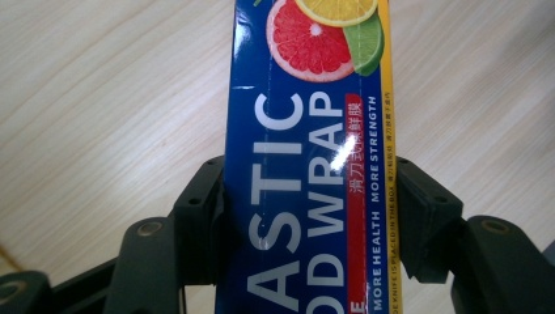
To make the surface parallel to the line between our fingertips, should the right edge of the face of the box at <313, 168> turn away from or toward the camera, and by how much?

Turn it toward the camera by 1°.

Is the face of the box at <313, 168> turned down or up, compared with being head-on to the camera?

Up.

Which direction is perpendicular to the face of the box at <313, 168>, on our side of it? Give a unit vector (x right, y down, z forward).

[0.02, -0.19, -0.98]

